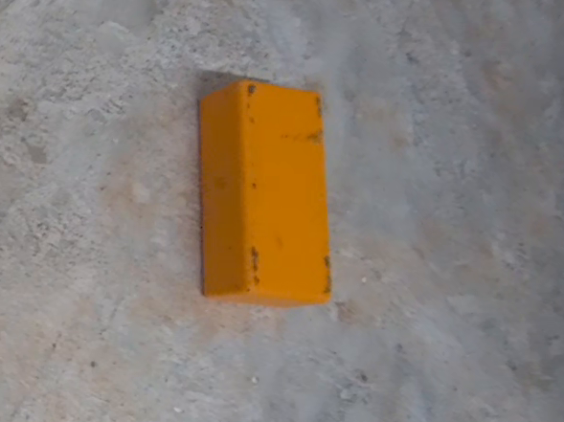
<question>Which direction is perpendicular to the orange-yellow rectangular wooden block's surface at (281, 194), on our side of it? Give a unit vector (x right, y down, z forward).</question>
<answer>(0.76, -0.20, -0.61)</answer>
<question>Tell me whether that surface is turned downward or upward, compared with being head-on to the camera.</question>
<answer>Up</answer>
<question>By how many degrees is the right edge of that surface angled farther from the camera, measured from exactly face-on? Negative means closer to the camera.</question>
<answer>51</answer>
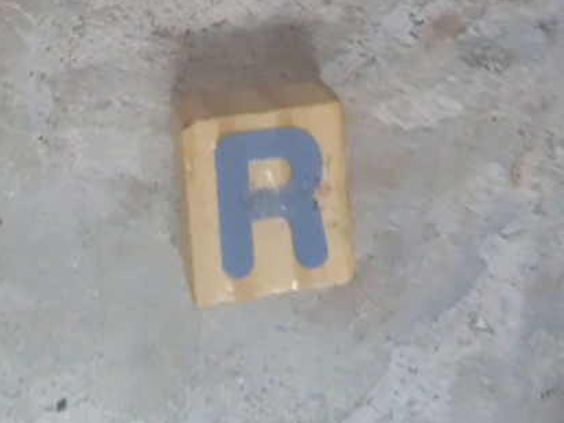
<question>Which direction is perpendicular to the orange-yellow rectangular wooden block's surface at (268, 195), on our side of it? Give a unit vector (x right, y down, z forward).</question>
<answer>(0.23, 0.36, -0.91)</answer>
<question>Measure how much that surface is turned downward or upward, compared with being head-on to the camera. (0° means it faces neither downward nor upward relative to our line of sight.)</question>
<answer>21° down</answer>
